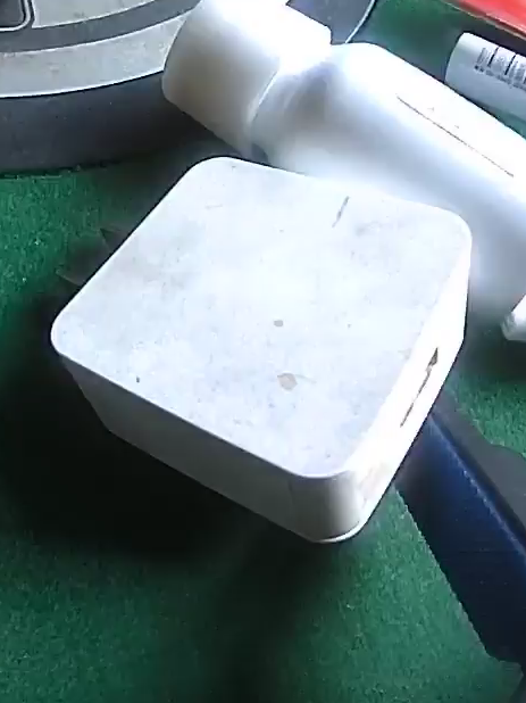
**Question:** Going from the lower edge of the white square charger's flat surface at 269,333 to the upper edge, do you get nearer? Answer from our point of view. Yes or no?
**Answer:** no

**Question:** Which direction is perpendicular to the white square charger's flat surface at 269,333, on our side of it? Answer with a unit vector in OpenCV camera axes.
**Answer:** [-0.01, -0.49, -0.87]

